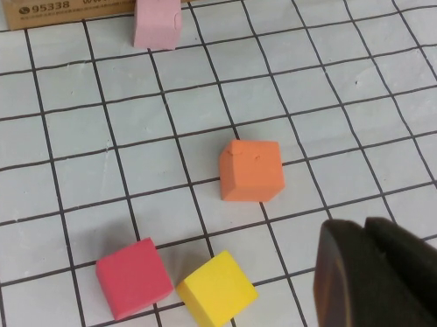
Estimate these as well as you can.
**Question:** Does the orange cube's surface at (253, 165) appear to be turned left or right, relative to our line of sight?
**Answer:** Right.

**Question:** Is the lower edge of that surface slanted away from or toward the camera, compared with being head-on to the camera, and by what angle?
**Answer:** 22° toward.

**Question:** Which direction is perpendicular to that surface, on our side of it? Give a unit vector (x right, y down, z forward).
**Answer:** x=0.23, y=-0.35, z=-0.91

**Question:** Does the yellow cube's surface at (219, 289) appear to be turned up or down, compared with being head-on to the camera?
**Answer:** Up.

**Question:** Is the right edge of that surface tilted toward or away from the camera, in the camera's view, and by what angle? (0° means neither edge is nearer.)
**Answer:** 15° away.

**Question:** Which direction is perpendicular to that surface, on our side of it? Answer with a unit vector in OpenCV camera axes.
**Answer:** x=0.25, y=-0.35, z=-0.90

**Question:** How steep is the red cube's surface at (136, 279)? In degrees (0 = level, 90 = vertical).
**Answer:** 4°.

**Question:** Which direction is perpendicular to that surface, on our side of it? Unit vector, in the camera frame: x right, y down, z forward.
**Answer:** x=0.27, y=-0.33, z=-0.91

